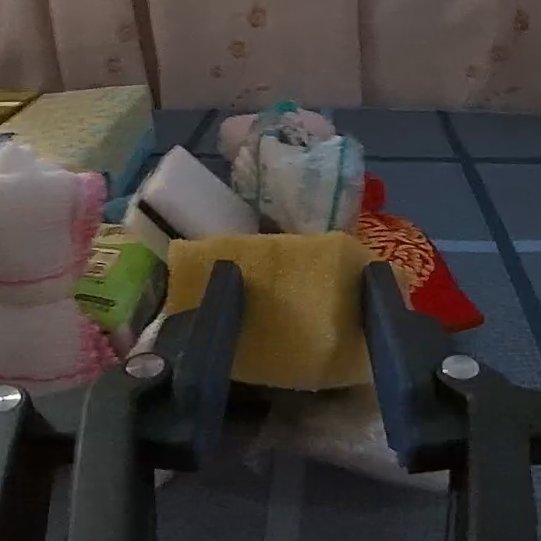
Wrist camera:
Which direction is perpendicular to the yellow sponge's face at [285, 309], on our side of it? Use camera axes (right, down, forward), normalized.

(-0.40, -0.09, -0.91)

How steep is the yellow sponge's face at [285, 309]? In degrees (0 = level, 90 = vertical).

49°.

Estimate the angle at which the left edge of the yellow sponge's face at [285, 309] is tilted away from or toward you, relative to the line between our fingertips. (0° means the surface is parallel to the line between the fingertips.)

20° away.

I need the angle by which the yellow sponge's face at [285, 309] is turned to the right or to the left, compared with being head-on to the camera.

22° left.

